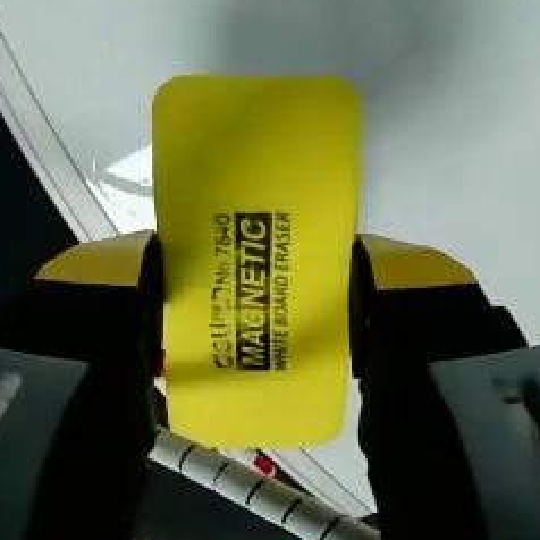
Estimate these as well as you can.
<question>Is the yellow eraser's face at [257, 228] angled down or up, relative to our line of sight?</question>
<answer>down</answer>
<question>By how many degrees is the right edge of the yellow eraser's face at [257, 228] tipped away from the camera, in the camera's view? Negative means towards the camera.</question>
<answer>1</answer>
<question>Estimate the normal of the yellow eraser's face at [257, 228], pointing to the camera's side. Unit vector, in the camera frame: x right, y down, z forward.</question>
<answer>[0.04, 0.36, -0.93]</answer>
